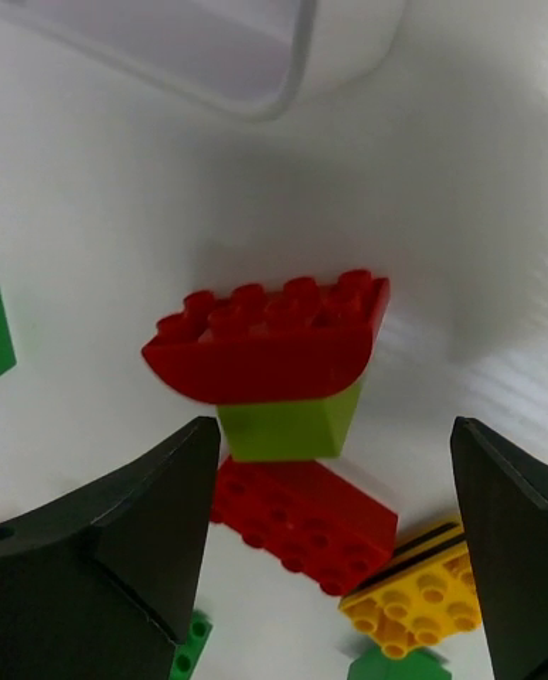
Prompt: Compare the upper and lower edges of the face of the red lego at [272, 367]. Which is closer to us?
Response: Upper.

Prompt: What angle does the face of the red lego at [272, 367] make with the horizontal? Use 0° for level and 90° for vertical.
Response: 1 degree.

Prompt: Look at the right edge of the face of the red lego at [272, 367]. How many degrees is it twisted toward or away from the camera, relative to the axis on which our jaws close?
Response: 13 degrees toward.

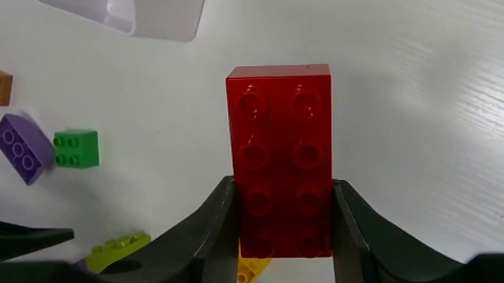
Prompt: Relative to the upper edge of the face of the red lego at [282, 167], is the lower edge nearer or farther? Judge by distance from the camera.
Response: Farther.

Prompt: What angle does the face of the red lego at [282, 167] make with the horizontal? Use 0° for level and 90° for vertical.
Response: 19 degrees.

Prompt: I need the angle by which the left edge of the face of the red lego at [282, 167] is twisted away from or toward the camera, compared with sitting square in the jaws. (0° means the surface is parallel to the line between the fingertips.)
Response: 3 degrees away.

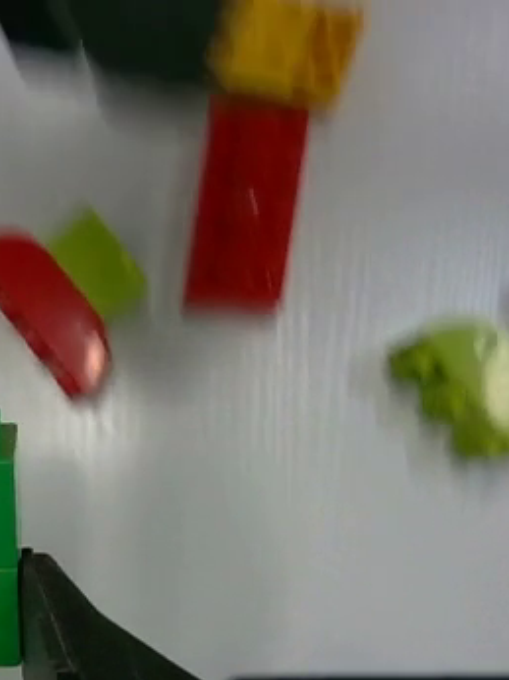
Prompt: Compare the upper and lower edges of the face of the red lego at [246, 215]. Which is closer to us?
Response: Lower.

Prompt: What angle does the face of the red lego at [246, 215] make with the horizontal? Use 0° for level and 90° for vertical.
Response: 3 degrees.

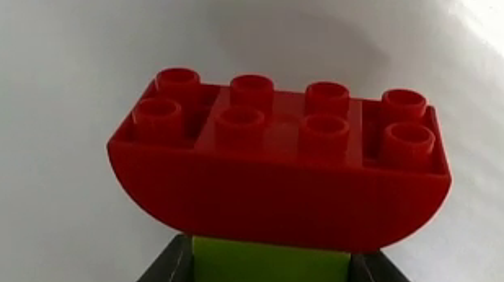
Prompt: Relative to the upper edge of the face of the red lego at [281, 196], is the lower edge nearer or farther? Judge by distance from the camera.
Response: Farther.

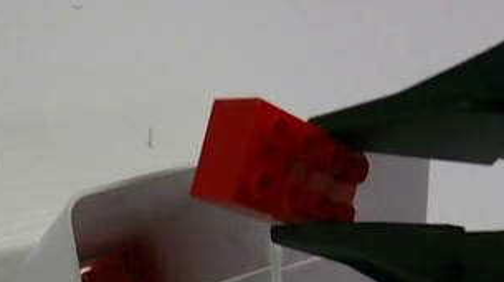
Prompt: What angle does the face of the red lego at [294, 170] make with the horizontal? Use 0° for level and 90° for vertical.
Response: 29 degrees.

